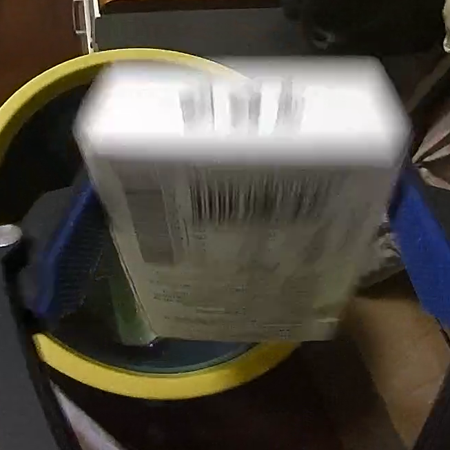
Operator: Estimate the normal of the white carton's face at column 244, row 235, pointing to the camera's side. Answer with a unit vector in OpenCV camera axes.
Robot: x=-0.03, y=0.73, z=-0.68
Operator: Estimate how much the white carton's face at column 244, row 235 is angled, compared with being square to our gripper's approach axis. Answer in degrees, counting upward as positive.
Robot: -7
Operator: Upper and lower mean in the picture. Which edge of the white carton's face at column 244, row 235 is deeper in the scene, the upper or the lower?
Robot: The lower edge
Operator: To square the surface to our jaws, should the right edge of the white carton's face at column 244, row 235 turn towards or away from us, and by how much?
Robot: 0°
